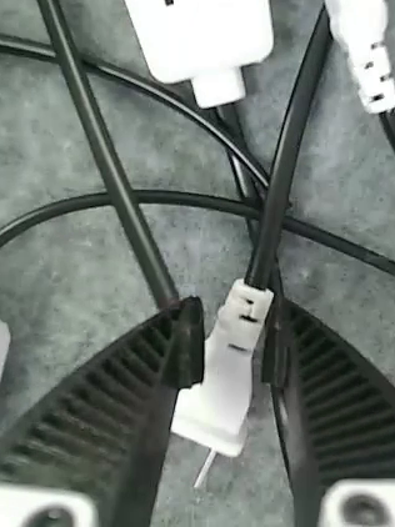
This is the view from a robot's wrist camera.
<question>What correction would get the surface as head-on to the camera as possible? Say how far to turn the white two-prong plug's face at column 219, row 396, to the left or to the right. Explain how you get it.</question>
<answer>Normal (right, down, forward): (-0.07, 0.11, -0.99)
Result: Turn it 2 degrees right.</answer>
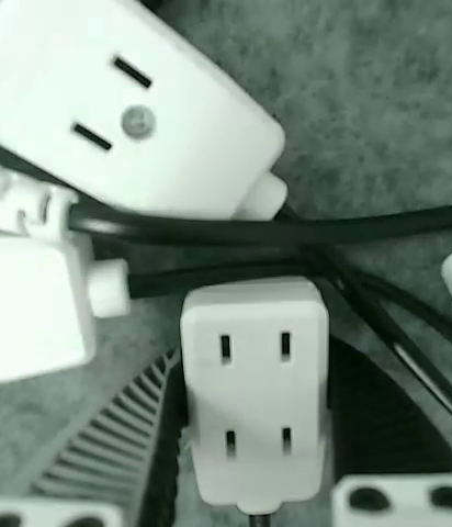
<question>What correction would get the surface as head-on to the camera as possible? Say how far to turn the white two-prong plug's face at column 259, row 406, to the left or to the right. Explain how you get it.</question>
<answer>Normal (right, down, forward): (-0.06, 0.32, -0.94)
Result: 0 degrees.</answer>
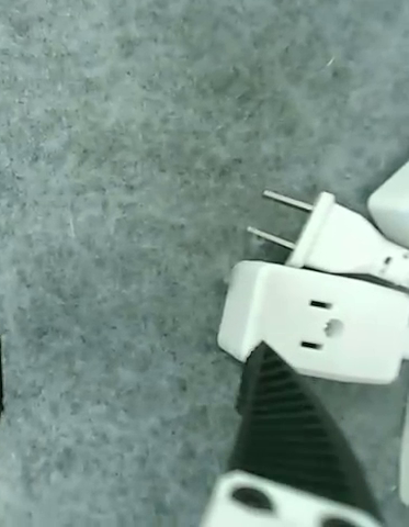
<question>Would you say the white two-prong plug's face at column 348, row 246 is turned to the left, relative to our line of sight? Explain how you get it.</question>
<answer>Normal (right, down, forward): (0.12, -0.02, -0.99)
Result: No.</answer>
